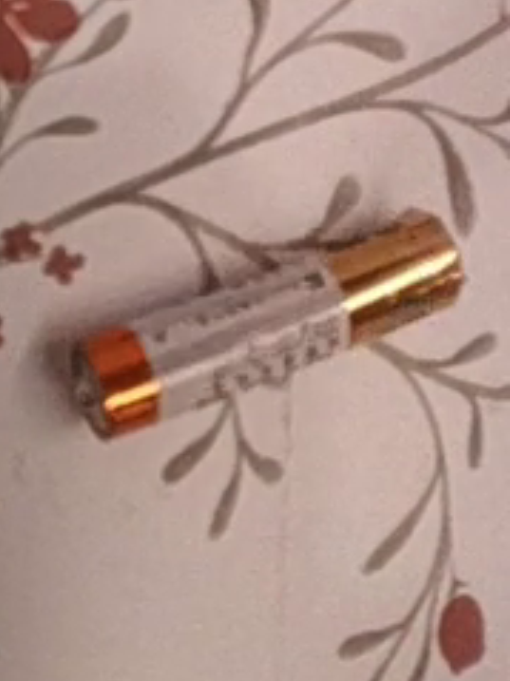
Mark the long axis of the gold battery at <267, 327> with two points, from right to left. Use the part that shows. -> <456, 248> and <76, 398>
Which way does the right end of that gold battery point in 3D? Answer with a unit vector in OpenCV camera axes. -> [0.86, -0.31, 0.40]
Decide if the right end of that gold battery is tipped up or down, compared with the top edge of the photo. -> Up.
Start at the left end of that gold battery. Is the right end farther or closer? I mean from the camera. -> Farther.
